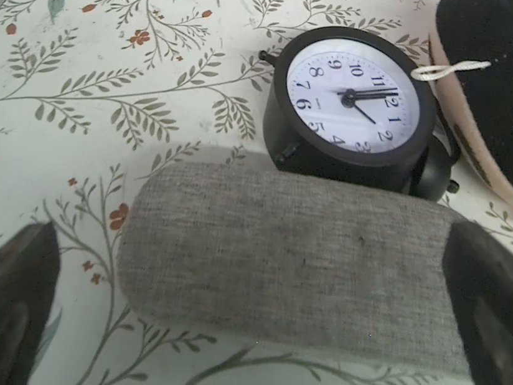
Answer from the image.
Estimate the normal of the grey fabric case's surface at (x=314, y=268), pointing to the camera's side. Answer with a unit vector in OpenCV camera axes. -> x=0.09, y=-0.29, z=-0.95
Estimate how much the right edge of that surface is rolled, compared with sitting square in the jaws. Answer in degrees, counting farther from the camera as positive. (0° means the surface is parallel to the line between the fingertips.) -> 6
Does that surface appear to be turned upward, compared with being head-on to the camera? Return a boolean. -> True
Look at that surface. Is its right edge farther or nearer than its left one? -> Farther
